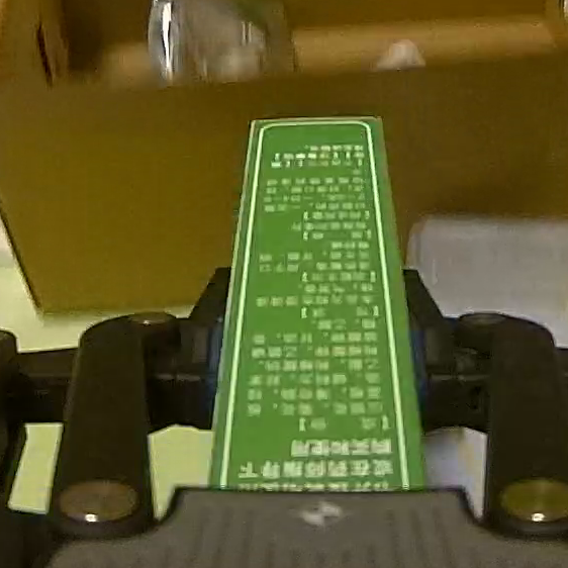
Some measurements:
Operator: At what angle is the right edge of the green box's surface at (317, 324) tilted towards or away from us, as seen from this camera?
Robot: 3° towards
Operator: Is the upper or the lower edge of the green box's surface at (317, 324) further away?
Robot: Upper
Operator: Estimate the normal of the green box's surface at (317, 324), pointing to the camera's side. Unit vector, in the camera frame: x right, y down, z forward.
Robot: [-0.08, -0.66, -0.75]
